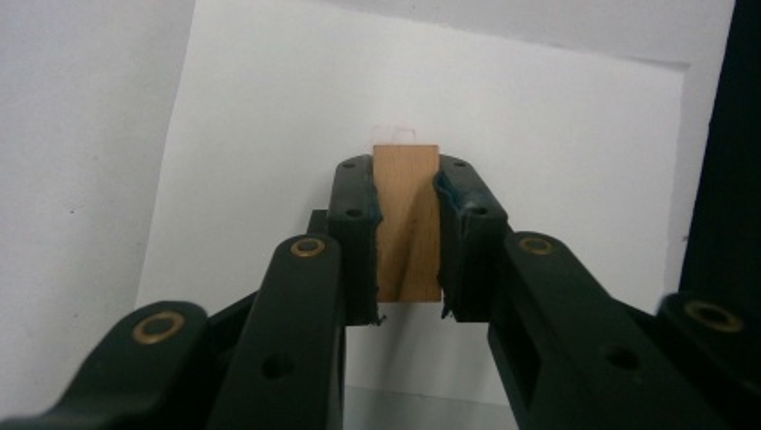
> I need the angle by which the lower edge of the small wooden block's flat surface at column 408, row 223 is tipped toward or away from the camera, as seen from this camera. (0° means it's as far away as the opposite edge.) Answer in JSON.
{"direction": "away", "degrees": 1}
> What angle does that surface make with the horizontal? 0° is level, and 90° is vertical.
4 degrees
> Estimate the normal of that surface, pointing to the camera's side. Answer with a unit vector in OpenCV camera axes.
[0.02, 0.00, -1.00]
